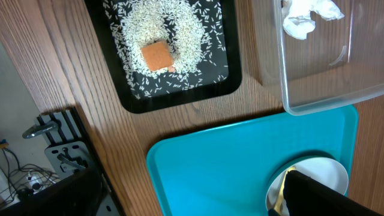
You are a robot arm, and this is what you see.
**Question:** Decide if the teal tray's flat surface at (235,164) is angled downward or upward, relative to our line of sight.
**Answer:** Down

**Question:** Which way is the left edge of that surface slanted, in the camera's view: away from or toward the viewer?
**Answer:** Toward

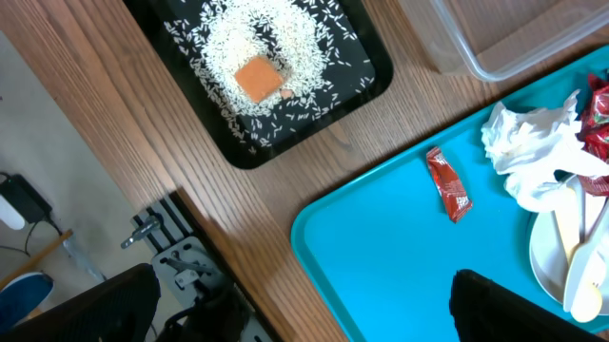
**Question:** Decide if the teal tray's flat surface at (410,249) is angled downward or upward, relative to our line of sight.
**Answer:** Down

